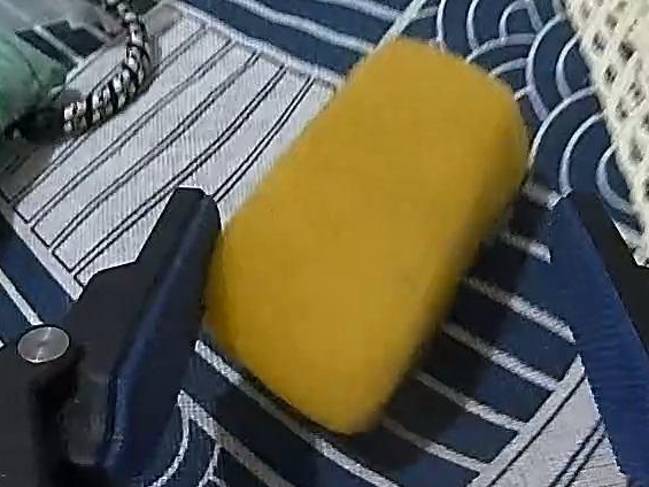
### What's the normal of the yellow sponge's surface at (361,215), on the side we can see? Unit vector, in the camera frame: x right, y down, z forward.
[-0.07, -0.35, -0.93]

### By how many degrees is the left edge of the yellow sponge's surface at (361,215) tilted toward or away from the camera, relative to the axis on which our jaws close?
0°.

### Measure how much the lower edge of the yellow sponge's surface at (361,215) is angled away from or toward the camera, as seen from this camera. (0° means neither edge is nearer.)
23° toward the camera.

